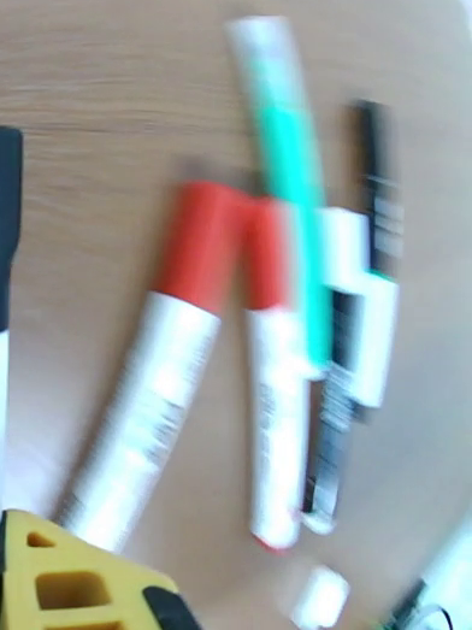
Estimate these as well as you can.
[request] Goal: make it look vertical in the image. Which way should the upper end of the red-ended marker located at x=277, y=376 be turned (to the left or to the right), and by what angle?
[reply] Turn it 3 degrees to the right.
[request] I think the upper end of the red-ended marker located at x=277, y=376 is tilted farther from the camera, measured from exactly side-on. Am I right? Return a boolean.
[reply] False
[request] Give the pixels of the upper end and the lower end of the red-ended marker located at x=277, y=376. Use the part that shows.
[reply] x=255, y=199 and x=272, y=551
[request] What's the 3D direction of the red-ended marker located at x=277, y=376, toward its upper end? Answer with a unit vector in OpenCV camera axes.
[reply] (-0.14, -0.94, -0.30)
